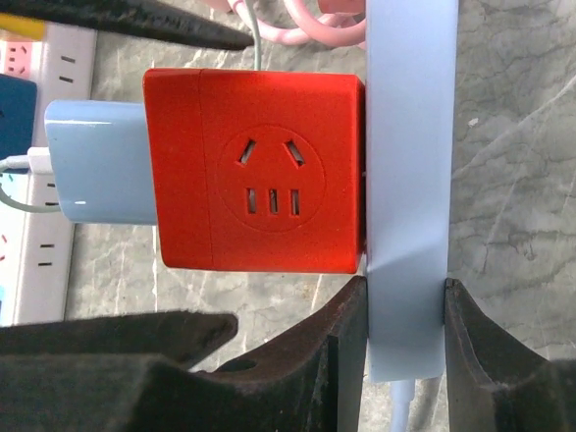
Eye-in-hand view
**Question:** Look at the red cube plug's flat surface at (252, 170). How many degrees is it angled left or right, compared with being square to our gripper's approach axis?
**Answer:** 4 deg right

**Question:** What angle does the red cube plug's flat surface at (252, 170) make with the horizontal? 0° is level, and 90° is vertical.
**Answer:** 31 deg

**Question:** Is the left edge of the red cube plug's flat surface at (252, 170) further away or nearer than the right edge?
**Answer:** further away

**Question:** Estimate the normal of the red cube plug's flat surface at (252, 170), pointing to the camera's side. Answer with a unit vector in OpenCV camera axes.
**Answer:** (-0.24, 0.22, -0.95)

